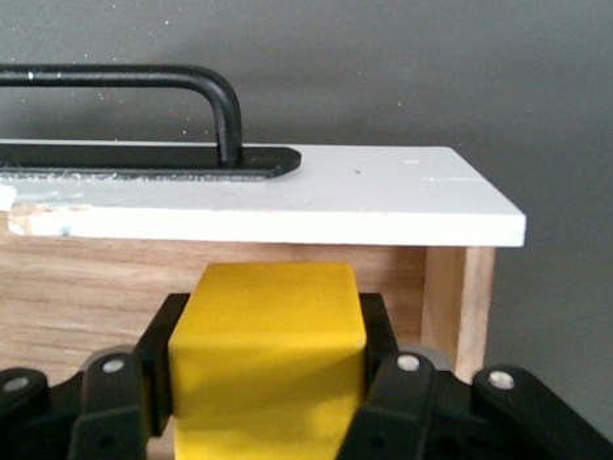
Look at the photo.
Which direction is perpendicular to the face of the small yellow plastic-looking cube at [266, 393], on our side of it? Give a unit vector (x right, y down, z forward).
(0.04, 0.34, -0.94)

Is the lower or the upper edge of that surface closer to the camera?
The upper edge.

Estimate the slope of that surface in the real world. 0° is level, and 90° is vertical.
5°.

